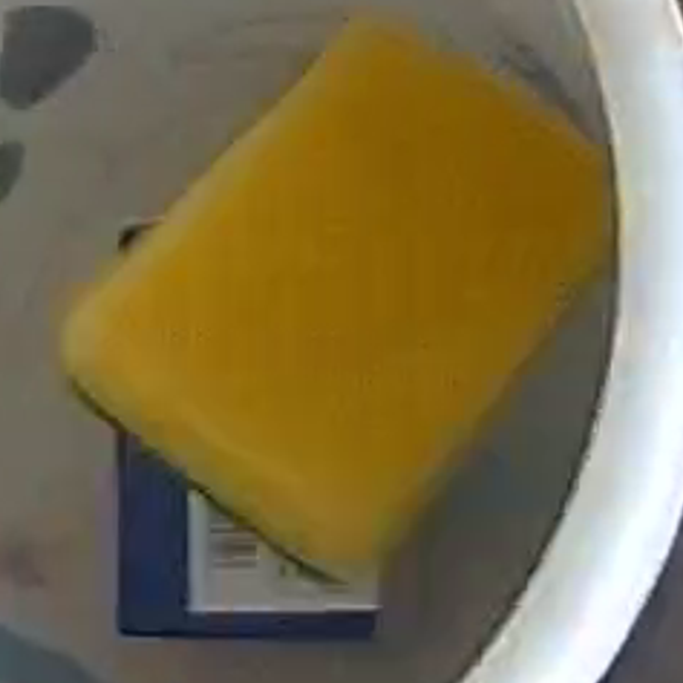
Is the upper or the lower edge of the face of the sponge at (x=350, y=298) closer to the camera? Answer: the lower edge
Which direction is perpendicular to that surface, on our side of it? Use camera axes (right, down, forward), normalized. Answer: (-0.09, -0.14, -0.99)
